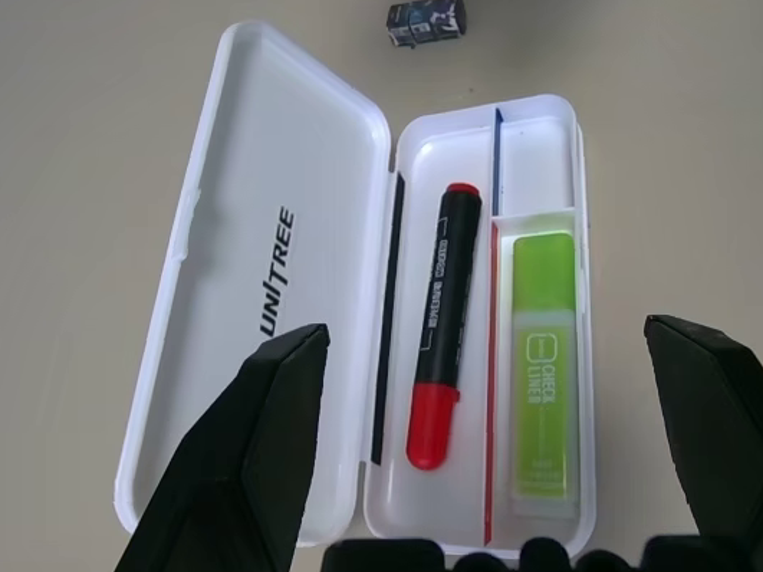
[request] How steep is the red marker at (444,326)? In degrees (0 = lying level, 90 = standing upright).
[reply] 9°
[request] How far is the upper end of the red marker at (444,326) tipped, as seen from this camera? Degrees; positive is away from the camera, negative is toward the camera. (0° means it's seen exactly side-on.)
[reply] 9
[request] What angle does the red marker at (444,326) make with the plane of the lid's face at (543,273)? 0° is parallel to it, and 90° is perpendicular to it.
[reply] 5°
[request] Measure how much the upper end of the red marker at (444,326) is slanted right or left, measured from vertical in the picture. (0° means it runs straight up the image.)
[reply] 9° right
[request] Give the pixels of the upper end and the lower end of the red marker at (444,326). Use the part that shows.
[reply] (467,184) and (421,469)
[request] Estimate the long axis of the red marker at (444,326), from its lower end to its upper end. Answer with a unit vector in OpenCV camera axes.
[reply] (0.18, -0.96, 0.20)
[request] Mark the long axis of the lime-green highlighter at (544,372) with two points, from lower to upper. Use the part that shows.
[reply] (543,517) and (544,233)
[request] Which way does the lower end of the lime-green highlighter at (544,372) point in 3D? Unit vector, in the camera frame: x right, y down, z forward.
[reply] (-0.09, 0.93, -0.36)
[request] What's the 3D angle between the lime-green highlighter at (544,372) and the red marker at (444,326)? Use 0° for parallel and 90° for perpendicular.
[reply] 11°
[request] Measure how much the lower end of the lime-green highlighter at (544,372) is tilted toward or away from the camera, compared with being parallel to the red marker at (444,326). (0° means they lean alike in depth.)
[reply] 8° toward
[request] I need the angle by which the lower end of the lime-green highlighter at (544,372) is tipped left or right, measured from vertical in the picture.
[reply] 0°
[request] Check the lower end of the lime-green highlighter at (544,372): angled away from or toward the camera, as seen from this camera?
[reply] Toward
